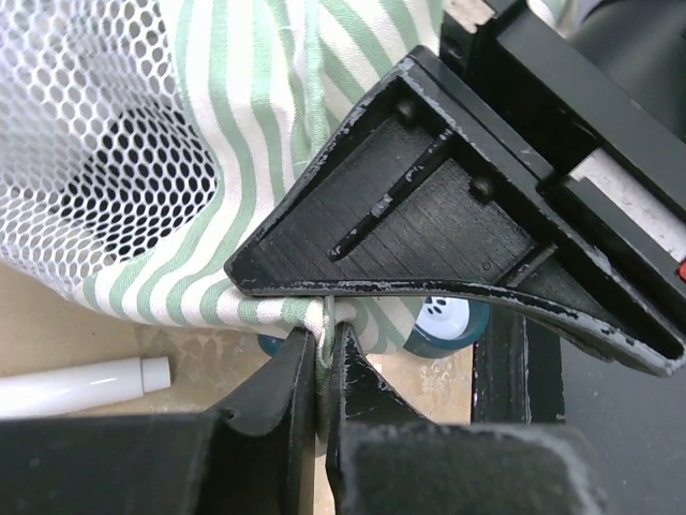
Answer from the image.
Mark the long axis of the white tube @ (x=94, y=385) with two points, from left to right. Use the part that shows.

(x=0, y=403) and (x=170, y=371)

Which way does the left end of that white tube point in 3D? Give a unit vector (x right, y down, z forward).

(-0.90, 0.09, -0.42)

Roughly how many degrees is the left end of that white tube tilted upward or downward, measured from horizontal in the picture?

Down by 11 deg

